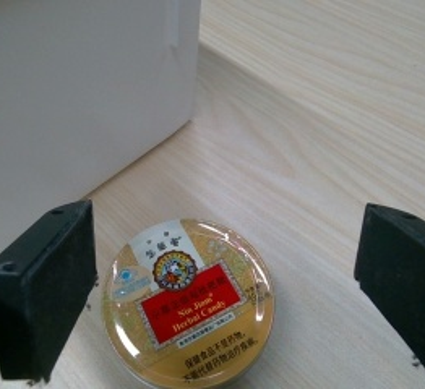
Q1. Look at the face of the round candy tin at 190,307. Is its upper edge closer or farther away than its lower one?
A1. farther away

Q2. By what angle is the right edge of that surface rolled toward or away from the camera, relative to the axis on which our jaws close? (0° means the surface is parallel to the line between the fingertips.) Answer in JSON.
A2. {"direction": "toward", "degrees": 1}

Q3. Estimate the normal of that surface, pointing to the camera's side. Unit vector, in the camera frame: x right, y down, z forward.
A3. (0.04, -0.55, -0.84)

